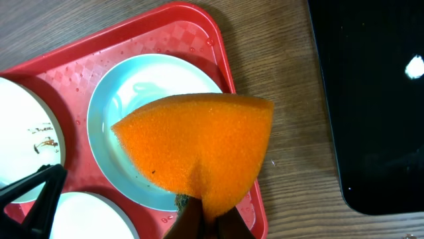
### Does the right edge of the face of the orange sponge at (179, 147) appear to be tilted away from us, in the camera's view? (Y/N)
N

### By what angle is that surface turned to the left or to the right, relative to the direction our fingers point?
19° left

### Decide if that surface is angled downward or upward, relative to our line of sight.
down

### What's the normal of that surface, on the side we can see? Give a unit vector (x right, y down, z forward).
x=-0.32, y=0.20, z=-0.93

